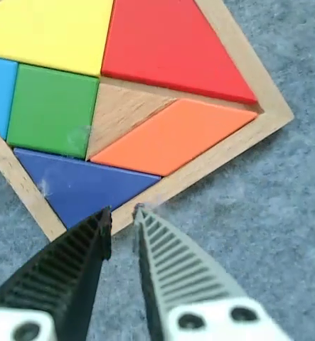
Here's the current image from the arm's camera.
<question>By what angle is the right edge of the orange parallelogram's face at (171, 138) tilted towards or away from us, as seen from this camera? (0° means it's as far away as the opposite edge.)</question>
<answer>8° away</answer>
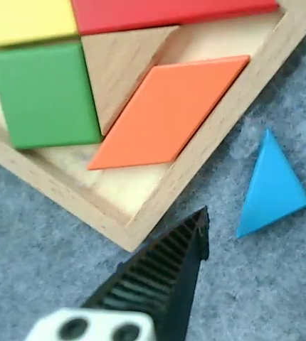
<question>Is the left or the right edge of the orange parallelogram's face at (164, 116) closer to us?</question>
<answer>right</answer>
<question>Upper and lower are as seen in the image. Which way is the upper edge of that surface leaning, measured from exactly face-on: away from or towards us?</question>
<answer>towards</answer>
